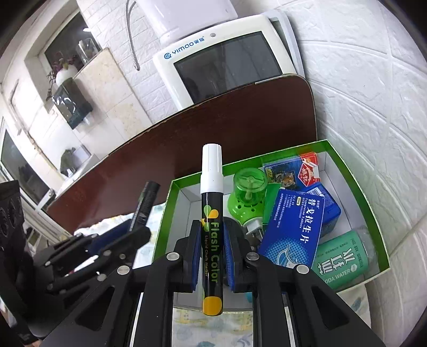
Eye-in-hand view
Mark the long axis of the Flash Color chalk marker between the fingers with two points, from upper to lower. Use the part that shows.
(211, 143) and (214, 315)
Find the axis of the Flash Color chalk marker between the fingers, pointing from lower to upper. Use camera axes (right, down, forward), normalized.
(-0.02, -0.94, 0.35)
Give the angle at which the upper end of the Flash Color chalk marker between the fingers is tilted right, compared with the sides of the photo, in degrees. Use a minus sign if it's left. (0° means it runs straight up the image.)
-1
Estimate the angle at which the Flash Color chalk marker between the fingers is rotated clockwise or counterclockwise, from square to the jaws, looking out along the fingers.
counterclockwise by 1°
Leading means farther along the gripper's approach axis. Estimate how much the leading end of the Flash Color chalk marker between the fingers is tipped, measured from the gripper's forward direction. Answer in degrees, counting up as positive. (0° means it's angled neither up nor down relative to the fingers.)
58
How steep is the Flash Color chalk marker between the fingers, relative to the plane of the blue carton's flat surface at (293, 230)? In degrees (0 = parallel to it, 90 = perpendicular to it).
23°
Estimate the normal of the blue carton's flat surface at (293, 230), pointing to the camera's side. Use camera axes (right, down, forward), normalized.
(-0.32, -0.66, -0.68)
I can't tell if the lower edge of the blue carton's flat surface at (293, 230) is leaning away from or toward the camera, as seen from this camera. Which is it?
toward
